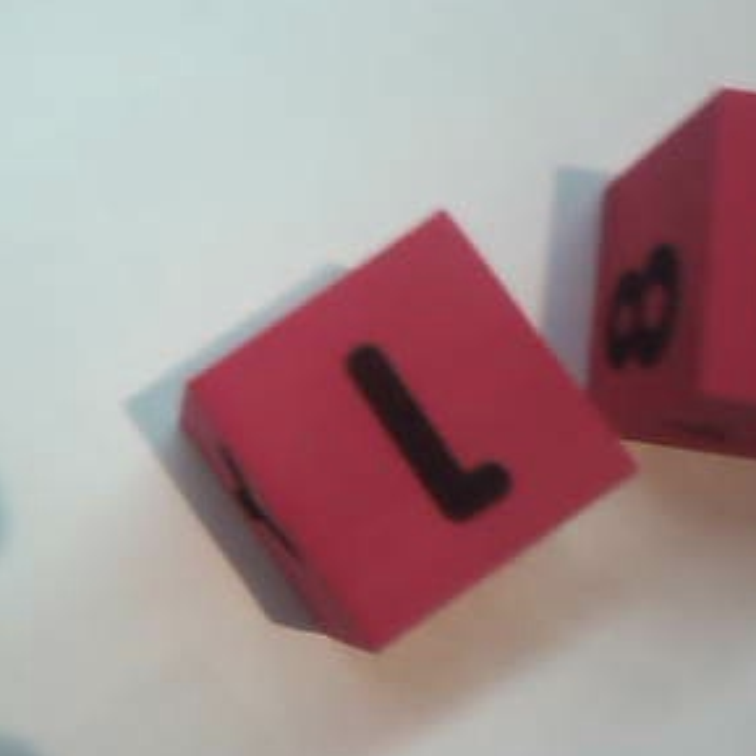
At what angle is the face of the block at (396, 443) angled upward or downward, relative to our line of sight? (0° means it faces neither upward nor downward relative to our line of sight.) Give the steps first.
Normal (right, down, forward): x=0.16, y=-0.16, z=-0.97
Result: Up by 6°.
